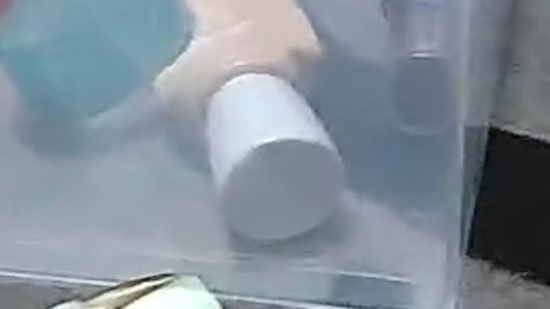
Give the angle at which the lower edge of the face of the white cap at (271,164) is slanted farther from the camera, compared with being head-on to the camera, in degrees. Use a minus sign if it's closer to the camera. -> 42
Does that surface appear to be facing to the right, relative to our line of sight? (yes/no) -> No
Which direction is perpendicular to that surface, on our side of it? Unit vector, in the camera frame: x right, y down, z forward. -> [-0.24, 0.64, -0.73]
